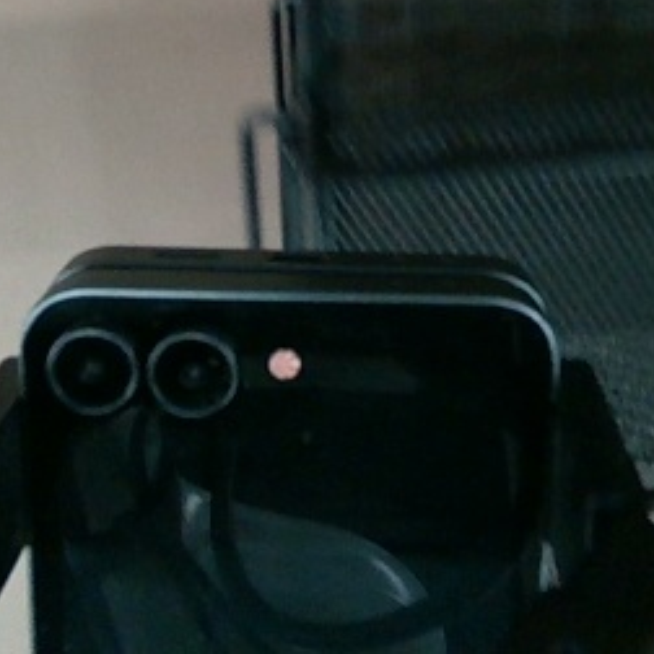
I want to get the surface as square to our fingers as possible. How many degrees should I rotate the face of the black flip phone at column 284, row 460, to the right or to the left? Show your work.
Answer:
Normal (right, down, forward): x=0.00, y=0.39, z=-0.92
Fingers: x=0.03, y=-0.39, z=0.92
Result: Turn it to the left by 2 degrees.
